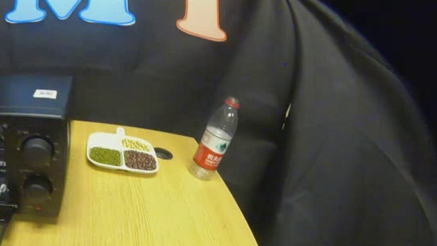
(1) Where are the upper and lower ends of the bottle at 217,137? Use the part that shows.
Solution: 233,97 and 197,177
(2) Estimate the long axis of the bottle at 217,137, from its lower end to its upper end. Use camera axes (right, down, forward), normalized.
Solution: [0.38, -0.91, -0.14]
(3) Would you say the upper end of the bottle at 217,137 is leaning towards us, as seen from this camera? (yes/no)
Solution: yes
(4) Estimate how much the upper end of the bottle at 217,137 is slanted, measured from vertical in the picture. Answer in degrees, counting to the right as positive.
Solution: 24
